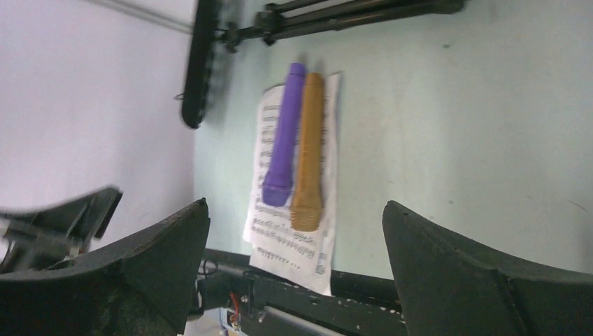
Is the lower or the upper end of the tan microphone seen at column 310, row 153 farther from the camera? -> Upper.
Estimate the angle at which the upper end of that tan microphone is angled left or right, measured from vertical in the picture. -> 3 degrees right.
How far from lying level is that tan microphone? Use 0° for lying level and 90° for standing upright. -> 3 degrees.
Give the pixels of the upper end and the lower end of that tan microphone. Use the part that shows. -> column 314, row 73 and column 306, row 231
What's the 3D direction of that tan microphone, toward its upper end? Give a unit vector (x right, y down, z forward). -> [0.05, -0.99, 0.12]
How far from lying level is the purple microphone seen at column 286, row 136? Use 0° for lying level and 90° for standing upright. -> 3 degrees.
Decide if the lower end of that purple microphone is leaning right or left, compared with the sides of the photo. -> Left.
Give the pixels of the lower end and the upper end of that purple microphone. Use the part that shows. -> column 275, row 206 and column 297, row 62
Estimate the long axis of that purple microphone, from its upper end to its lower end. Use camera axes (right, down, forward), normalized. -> [-0.15, 0.99, 0.00]
